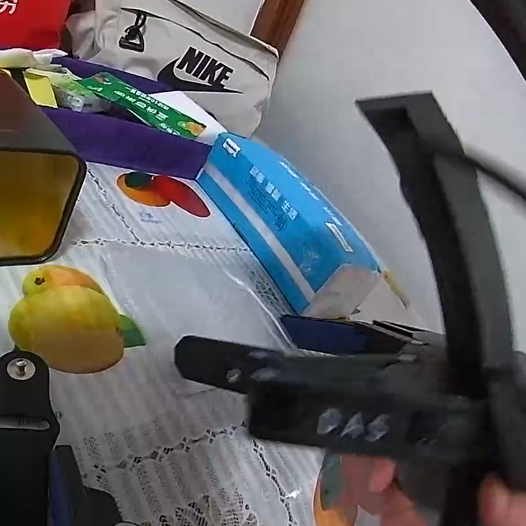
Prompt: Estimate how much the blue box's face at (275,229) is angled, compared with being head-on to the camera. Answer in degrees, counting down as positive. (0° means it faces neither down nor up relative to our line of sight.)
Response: -6

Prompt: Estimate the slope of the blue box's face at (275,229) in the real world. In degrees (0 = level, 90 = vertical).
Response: 87 deg

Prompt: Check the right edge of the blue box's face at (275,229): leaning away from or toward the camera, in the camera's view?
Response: Toward the camera

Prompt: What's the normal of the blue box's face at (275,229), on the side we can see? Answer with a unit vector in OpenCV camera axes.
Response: (-0.65, -0.03, -0.76)

